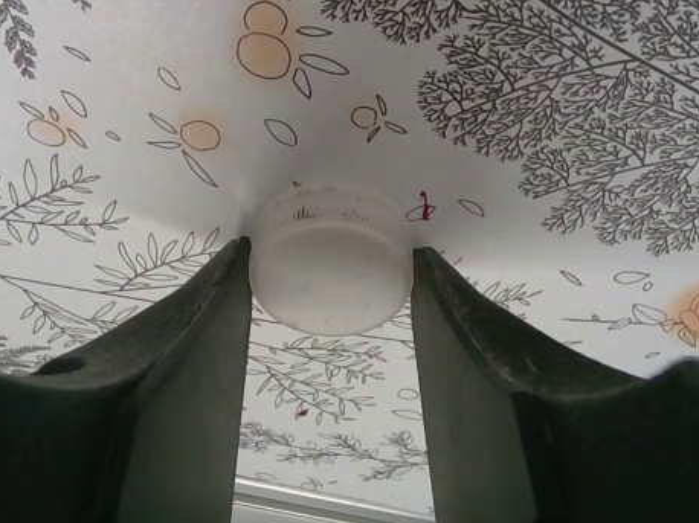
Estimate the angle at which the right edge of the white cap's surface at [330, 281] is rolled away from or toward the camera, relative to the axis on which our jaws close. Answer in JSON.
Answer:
{"direction": "away", "degrees": 1}
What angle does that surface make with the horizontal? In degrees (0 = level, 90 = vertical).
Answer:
3°
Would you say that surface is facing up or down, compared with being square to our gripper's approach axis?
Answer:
up
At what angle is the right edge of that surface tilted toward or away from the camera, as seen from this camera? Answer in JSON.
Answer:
{"direction": "none", "degrees": 0}
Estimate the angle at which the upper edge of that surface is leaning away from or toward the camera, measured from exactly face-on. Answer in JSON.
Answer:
{"direction": "toward", "degrees": 43}
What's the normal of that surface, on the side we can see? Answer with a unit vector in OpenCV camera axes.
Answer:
x=0.02, y=0.66, z=-0.75
